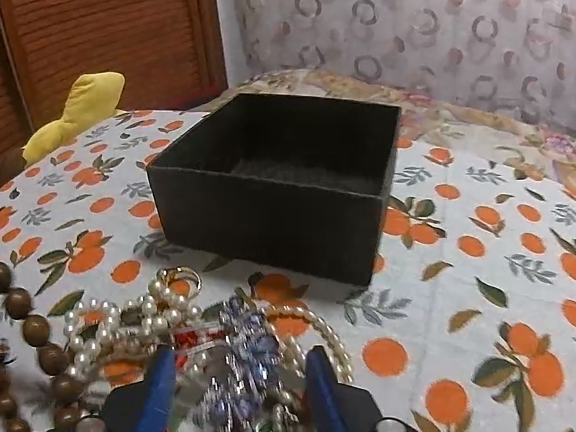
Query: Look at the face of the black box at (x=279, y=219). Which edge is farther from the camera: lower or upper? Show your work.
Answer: Normal (right, down, forward): x=-0.31, y=0.58, z=-0.75
Result: The lower edge
